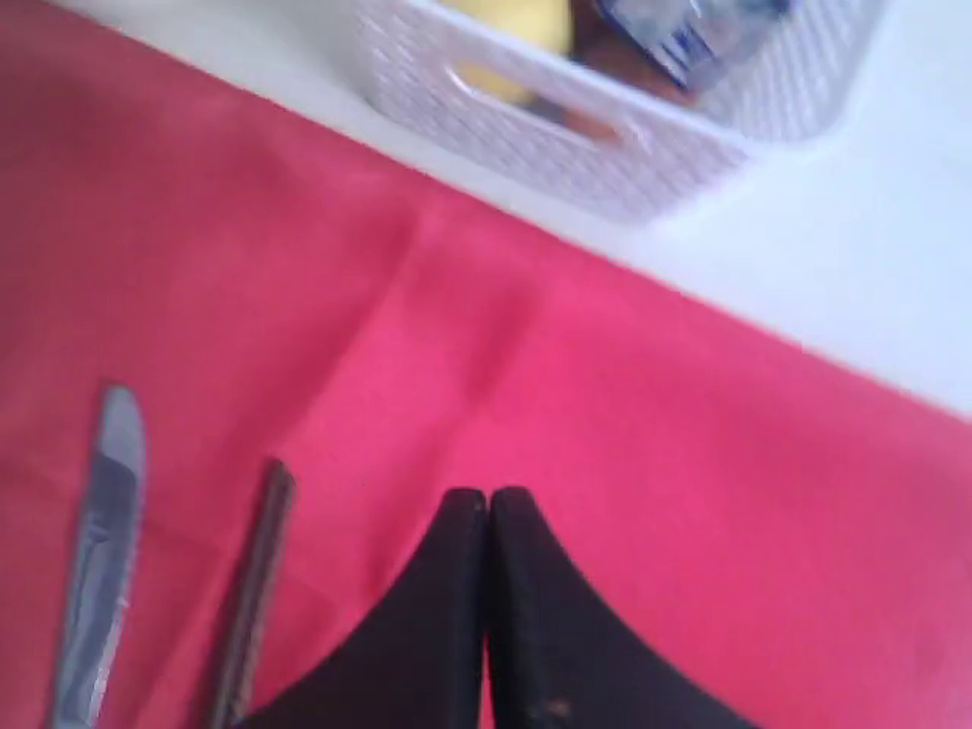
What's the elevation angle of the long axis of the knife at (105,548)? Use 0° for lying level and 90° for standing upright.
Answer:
2 degrees
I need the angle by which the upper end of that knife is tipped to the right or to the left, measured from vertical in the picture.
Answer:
9 degrees right
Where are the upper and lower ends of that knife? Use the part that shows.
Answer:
(131,387) and (77,728)
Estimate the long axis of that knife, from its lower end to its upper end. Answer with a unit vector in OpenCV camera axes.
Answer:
x=0.06, y=-0.98, z=0.17
